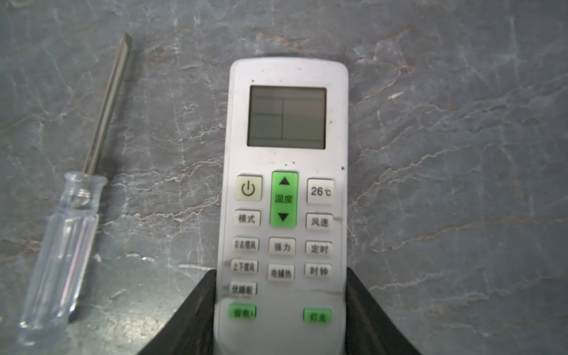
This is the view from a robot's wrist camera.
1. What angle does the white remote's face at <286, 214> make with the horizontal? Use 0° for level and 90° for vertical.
1°
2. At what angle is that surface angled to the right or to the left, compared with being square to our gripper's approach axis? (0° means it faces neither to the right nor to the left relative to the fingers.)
1° to the left
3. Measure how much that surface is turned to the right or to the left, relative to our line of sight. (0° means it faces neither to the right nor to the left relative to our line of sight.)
2° to the right
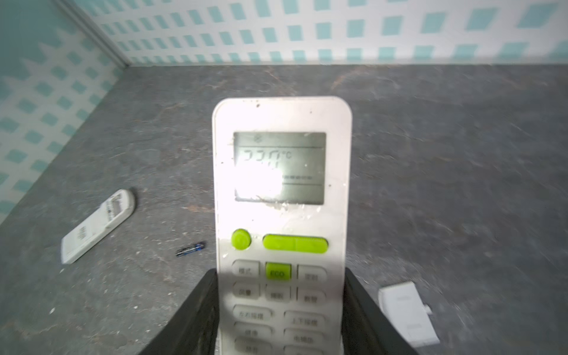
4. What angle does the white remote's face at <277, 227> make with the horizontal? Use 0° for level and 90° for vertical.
33°
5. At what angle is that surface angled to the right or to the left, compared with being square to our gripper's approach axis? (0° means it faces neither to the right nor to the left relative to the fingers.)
9° to the left
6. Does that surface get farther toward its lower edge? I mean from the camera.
yes
